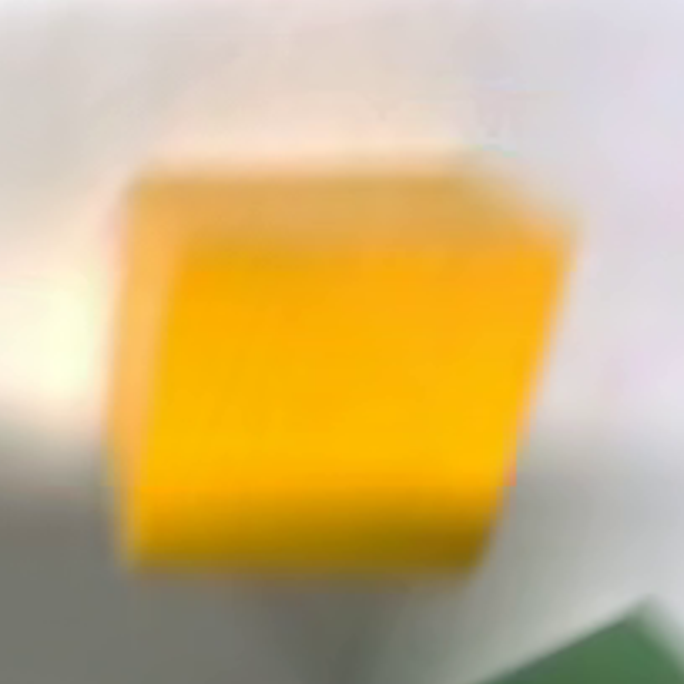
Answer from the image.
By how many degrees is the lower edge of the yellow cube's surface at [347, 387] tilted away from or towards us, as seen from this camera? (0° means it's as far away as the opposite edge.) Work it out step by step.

Normal (right, down, forward): (0.21, 0.36, -0.91)
Result: 23° away from us

